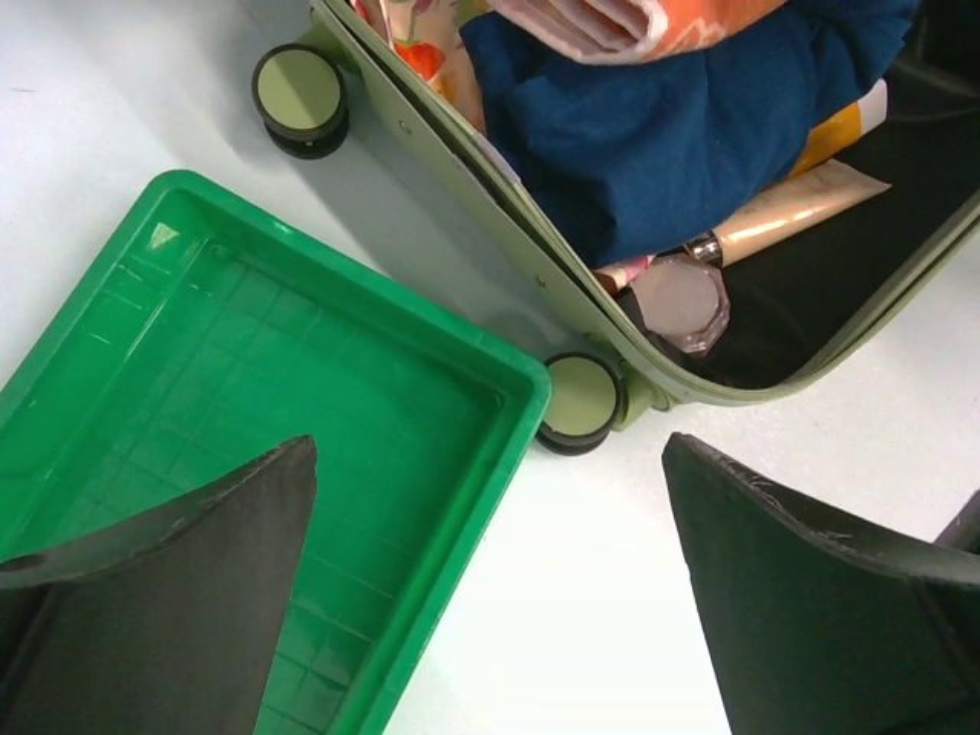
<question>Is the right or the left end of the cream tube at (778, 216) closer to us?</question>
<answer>left</answer>
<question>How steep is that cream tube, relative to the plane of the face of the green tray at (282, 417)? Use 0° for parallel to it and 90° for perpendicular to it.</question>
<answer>3°</answer>
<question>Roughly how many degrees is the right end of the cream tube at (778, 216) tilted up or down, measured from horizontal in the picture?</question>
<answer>up by 28°</answer>
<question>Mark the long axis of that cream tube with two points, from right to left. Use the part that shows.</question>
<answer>(878, 164) and (692, 262)</answer>
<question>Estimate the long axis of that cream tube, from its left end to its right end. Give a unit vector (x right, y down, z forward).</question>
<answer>(0.88, -0.46, 0.14)</answer>
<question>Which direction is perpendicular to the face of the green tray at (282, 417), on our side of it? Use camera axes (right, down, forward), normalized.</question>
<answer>(0.13, -0.17, -0.98)</answer>
